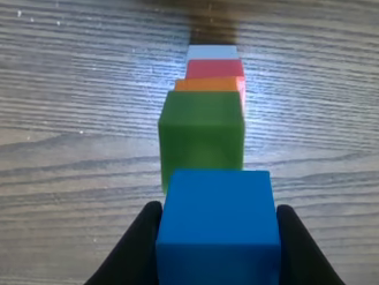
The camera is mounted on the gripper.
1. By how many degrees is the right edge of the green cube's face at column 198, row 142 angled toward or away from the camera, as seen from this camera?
Toward by 4 deg
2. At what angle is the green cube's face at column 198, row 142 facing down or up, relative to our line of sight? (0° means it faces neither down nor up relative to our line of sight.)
Down by 24 deg
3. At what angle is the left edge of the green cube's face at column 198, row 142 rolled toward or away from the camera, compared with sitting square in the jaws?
0 deg
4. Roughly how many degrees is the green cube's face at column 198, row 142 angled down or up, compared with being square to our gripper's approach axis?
Up by 10 deg
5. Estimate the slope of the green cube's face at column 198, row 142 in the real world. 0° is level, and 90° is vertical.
4 deg
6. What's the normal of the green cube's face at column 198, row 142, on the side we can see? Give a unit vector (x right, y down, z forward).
(-0.08, 0.40, -0.91)
